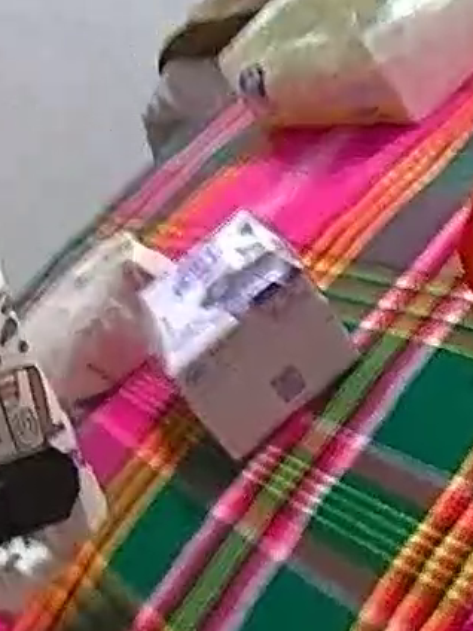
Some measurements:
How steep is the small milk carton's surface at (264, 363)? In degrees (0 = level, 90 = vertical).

88°

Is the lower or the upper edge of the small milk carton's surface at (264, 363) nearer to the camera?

Upper

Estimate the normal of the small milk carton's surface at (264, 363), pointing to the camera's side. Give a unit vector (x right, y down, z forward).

[0.22, 0.32, -0.92]

